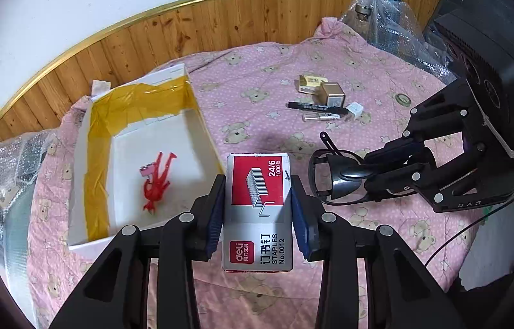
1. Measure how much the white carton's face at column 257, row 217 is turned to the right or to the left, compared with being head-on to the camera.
0°
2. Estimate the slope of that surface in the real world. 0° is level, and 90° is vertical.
14°
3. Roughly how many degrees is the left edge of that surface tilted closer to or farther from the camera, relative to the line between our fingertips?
1° farther from the camera
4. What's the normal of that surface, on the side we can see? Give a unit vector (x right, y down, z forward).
x=0.00, y=-0.32, z=-0.95
